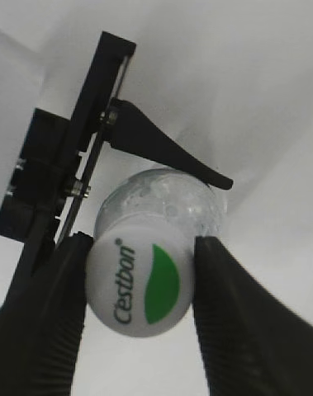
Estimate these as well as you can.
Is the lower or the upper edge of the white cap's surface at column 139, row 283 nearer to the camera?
upper
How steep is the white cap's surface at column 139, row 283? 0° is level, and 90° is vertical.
9°
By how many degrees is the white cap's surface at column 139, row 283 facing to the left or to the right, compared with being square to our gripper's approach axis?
6° left
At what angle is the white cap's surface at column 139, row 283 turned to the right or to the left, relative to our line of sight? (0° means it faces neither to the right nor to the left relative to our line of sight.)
5° left
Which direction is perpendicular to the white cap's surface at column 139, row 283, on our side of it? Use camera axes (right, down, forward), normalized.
[-0.04, 0.13, -0.99]
